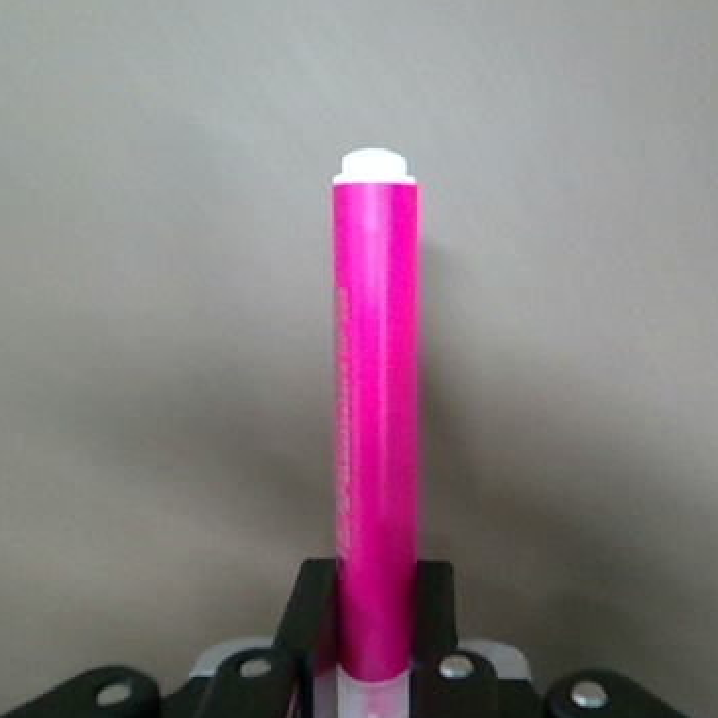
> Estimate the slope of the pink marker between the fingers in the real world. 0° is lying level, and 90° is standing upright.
5°
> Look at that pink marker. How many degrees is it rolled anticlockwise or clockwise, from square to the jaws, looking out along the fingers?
Clockwise by 2°
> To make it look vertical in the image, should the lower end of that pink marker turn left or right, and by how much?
0°
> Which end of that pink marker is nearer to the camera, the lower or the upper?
Upper
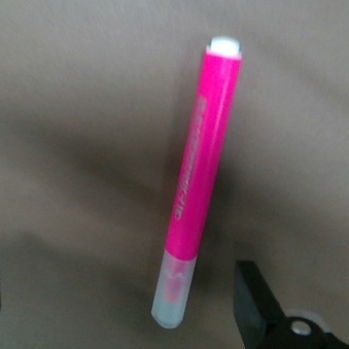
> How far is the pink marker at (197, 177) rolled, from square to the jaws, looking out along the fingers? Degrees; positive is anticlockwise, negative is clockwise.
-11
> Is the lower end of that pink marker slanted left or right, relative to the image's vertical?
Left
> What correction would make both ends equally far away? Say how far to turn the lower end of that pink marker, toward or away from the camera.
Turn it toward the camera by 23°
